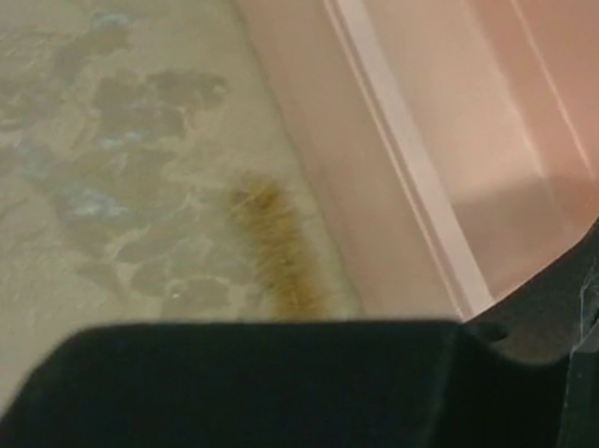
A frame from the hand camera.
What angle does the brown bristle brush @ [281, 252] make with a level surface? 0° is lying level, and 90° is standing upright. 0°
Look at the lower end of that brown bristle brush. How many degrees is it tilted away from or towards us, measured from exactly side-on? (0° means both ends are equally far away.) towards by 6°
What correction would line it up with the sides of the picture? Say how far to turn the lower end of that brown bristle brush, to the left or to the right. turn it left by 20°
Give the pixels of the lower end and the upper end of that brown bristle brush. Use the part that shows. [308, 324] and [254, 180]
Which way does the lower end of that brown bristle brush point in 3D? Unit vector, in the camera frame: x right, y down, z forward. [0.35, 0.93, -0.13]
